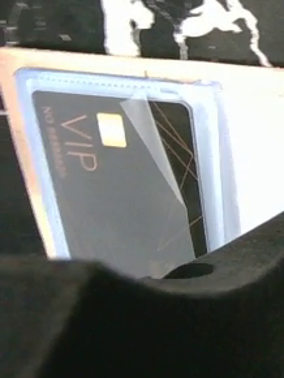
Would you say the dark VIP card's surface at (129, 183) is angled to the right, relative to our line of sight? No
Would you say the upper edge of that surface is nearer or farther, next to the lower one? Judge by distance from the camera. Nearer
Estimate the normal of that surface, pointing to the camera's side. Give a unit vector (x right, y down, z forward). (-0.60, 0.42, -0.68)
